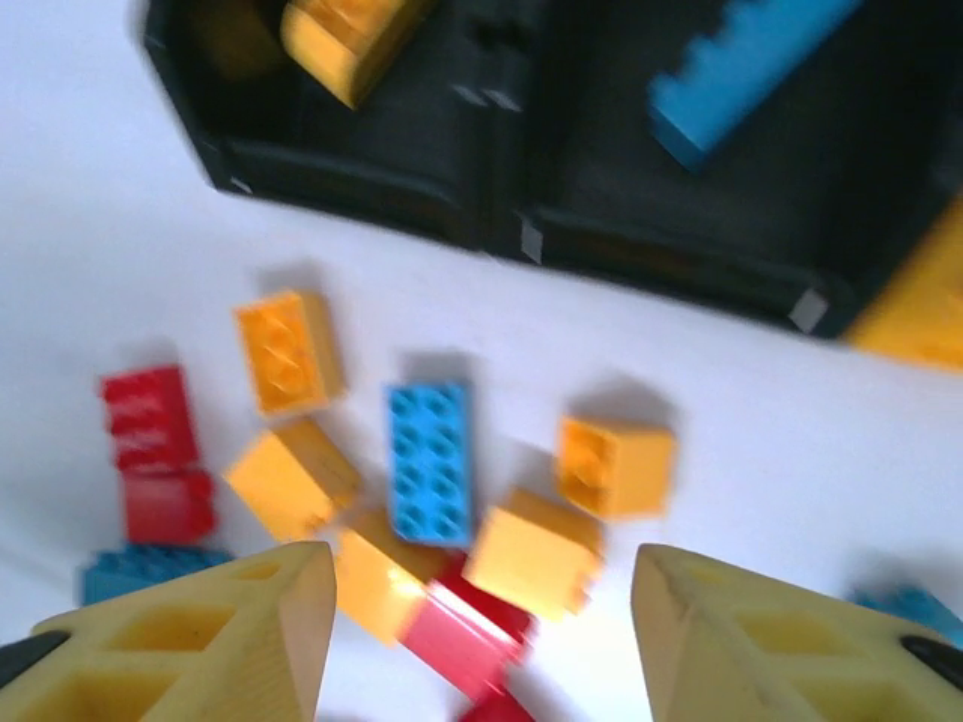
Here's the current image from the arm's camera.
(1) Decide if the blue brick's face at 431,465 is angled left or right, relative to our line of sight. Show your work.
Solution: Normal (right, down, forward): x=-0.23, y=0.03, z=-0.97
Result: left
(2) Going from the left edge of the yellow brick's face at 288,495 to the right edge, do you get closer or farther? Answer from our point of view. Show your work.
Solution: Normal (right, down, forward): x=-0.23, y=0.06, z=-0.97
Result: closer
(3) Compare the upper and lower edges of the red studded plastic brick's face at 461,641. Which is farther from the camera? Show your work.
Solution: Normal (right, down, forward): x=-0.24, y=0.07, z=-0.97
Result: lower
